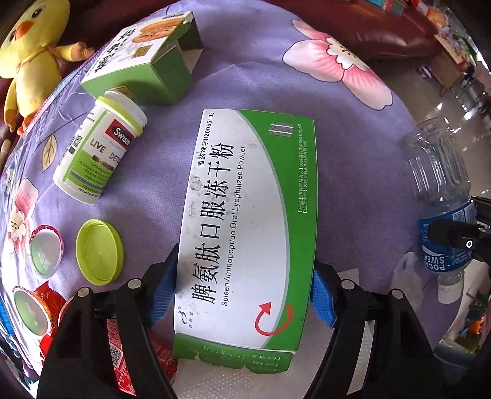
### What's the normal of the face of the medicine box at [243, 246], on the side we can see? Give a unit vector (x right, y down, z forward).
x=-0.05, y=-0.24, z=-0.97

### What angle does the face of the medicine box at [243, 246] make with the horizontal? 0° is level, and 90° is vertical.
2°

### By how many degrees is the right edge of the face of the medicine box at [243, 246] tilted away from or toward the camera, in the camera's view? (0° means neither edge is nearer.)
toward the camera by 3°

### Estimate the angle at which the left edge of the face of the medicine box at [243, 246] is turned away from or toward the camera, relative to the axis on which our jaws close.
away from the camera by 5°

